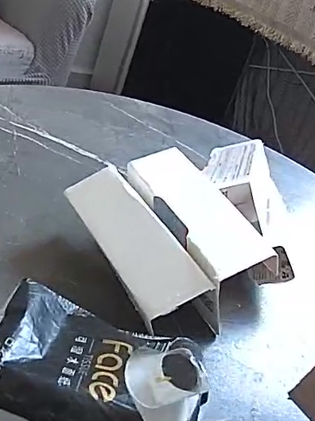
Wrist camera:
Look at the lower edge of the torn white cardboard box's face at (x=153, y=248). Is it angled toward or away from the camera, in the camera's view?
toward the camera
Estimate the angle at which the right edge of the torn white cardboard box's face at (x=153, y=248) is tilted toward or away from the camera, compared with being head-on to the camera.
7° toward the camera
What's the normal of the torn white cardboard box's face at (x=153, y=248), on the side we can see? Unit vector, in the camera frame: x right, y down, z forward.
(-0.11, -0.57, -0.81)
